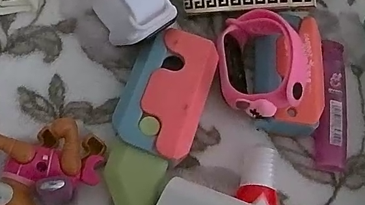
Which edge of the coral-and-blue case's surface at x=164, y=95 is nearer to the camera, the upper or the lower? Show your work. Normal (right, down, forward): [0.06, -0.40, -0.91]
Result: lower
